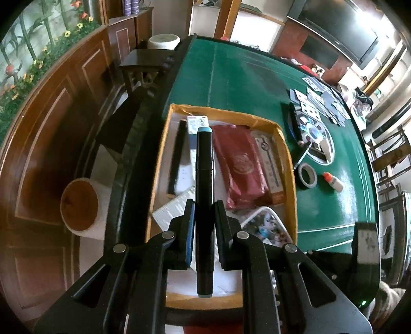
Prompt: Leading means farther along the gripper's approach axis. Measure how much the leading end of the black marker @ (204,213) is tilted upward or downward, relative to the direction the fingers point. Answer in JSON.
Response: {"direction": "up", "degrees": 60}

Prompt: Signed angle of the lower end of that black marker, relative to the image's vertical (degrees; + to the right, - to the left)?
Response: 1

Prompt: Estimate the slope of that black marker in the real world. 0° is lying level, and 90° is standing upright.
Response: 7°

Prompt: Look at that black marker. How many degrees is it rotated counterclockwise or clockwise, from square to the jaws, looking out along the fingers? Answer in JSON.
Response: {"direction": "CCW", "degrees": 1}

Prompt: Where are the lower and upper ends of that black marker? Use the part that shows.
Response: (206,297) and (203,127)

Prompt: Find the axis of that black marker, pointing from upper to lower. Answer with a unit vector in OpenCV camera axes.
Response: (0.01, 0.96, -0.26)

